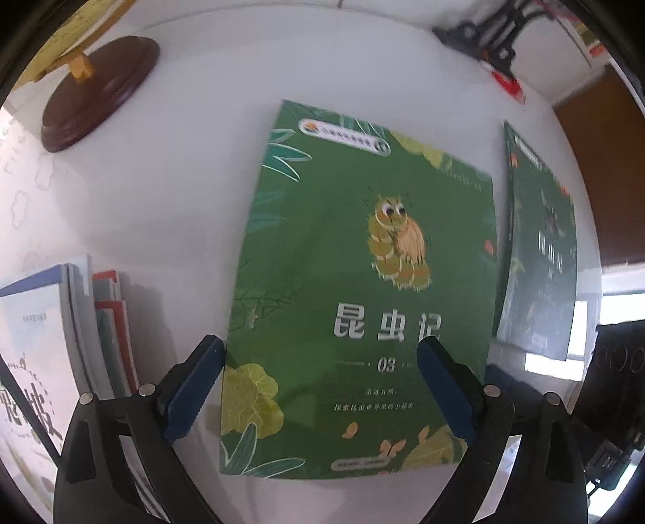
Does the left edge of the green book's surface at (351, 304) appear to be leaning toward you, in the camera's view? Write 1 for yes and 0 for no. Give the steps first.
Normal (right, down, forward): x=0.20, y=-0.14, z=-0.97
Result: 1

